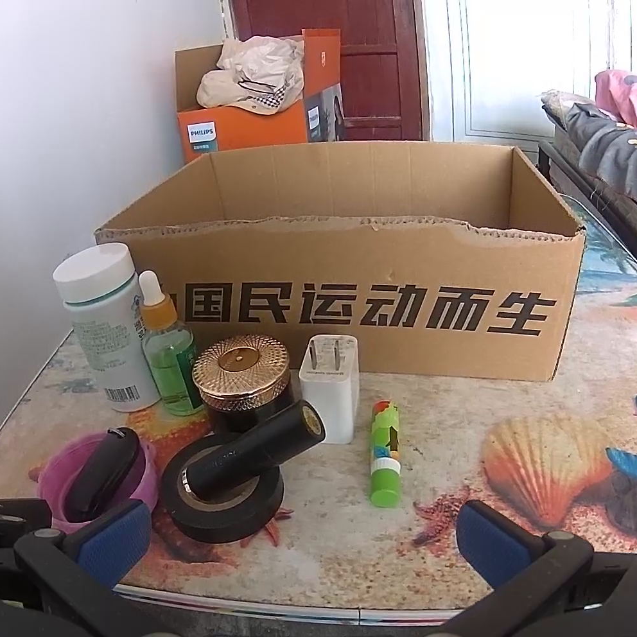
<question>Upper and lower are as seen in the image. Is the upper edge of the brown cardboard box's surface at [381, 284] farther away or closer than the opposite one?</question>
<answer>Closer</answer>
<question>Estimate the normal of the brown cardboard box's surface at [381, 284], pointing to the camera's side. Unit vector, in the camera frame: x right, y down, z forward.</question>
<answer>[-0.18, 0.58, -0.80]</answer>
